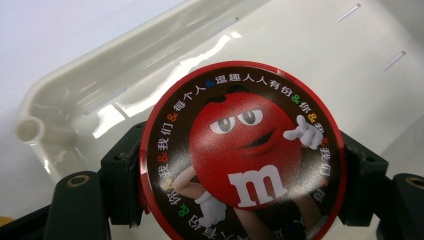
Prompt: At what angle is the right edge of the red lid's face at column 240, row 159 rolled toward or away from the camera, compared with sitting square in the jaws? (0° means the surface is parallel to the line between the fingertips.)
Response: 3 deg away.

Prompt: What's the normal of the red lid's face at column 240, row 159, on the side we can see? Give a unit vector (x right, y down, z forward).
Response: (0.06, -0.20, -0.98)

